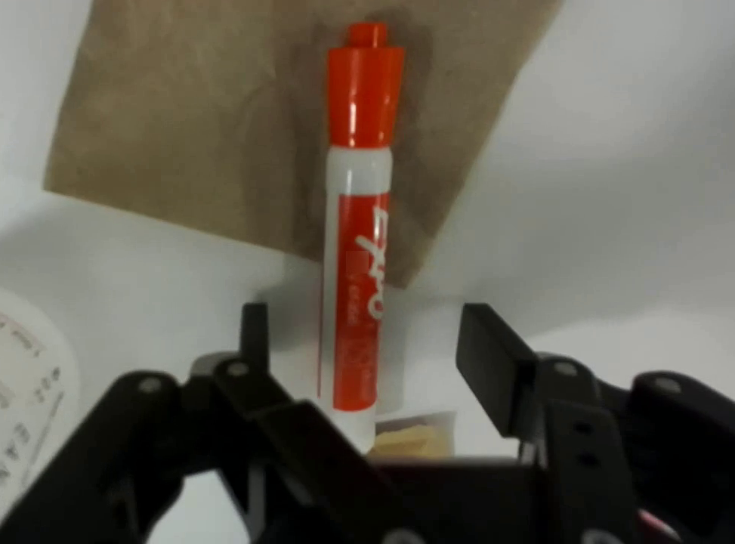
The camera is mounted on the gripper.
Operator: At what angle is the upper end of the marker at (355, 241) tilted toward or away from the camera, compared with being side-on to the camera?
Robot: 22 degrees toward the camera
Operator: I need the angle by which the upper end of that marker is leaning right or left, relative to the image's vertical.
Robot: 3 degrees right
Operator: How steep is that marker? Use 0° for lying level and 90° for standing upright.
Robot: 1 degree
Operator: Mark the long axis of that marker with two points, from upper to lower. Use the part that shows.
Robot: (366, 22) and (344, 449)
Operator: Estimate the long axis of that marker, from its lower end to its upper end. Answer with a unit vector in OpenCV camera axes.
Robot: x=0.06, y=-0.93, z=-0.37
